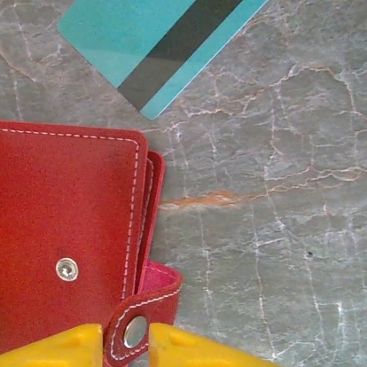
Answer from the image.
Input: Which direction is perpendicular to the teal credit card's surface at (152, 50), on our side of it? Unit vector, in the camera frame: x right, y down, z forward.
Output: [-0.05, 0.03, -1.00]
